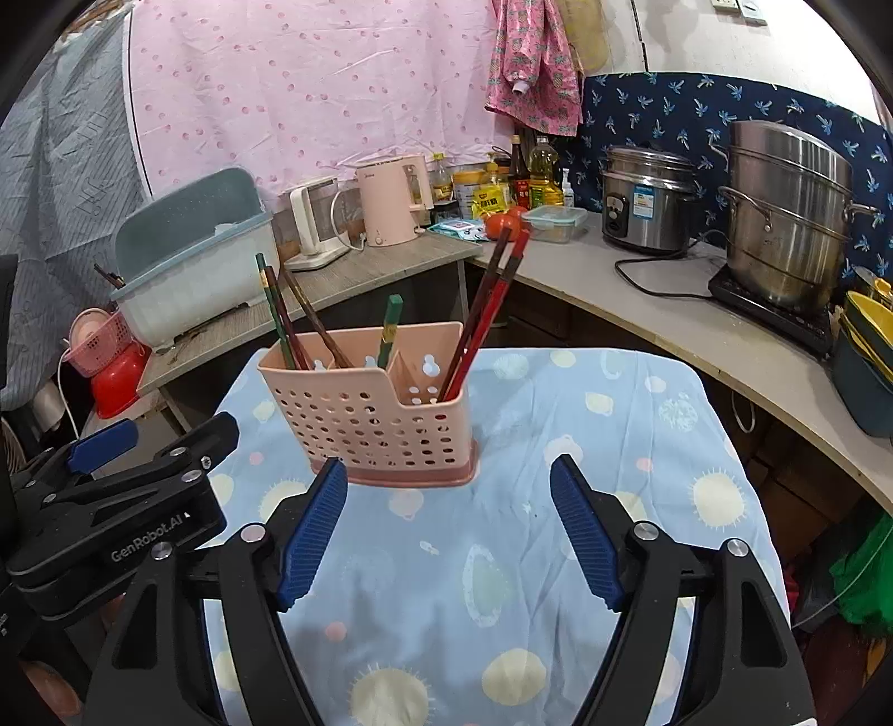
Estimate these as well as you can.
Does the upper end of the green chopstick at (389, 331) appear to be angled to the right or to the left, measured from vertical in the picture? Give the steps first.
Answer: Ends: upper (397, 294); lower (381, 368)
Result: right
